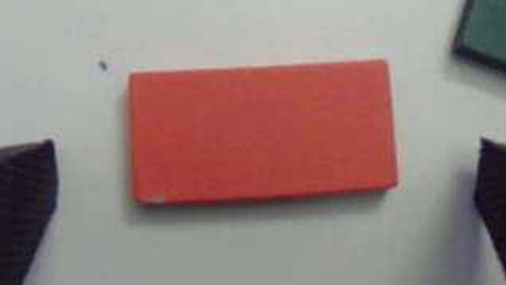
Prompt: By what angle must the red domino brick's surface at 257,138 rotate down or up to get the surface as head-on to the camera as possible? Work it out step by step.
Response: Normal (right, down, forward): [0.02, -0.04, -1.00]
Result: turn it down by 3 degrees

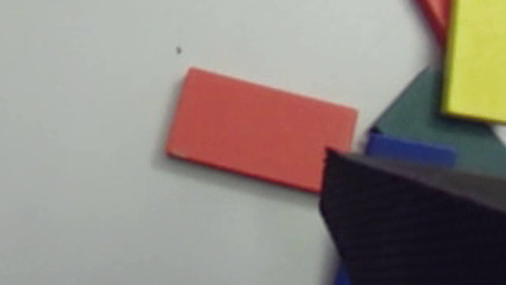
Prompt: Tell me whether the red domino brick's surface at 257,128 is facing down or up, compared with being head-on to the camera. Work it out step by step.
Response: Normal (right, down, forward): [0.11, -0.12, -0.99]
Result: up

